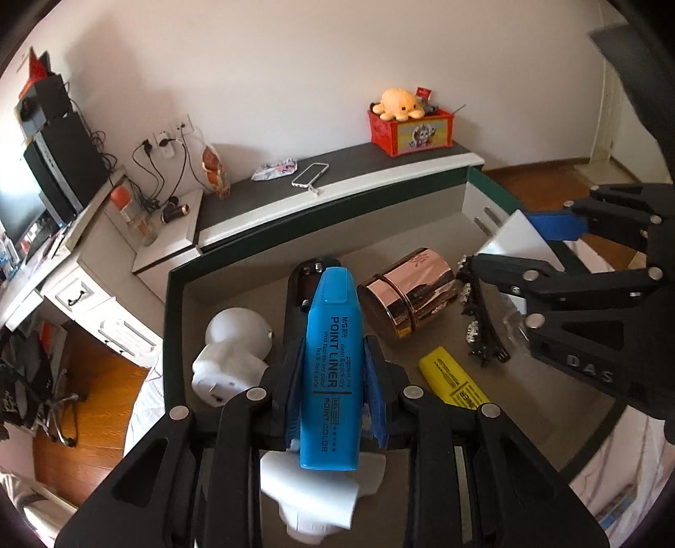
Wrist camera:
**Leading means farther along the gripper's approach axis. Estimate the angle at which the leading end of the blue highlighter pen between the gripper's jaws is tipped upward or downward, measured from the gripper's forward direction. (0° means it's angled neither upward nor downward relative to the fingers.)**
Up by 37°.

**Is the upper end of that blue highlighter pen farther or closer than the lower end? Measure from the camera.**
Farther.

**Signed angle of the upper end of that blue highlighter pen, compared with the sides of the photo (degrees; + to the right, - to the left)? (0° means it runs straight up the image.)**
1

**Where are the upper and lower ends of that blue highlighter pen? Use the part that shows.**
x=334, y=266 and x=331, y=470

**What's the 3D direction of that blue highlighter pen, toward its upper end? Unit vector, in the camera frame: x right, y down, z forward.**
[0.00, -0.78, 0.62]

